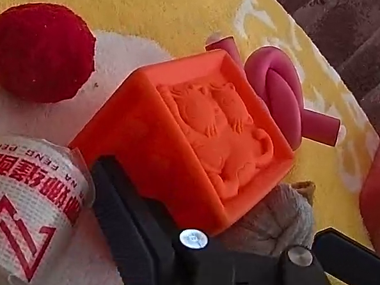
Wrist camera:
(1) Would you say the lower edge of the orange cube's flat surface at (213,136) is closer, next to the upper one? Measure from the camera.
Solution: yes
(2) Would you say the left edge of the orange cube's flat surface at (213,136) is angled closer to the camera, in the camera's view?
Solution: yes
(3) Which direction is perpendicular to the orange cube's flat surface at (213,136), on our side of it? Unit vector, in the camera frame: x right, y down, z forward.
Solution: [0.65, -0.45, -0.61]
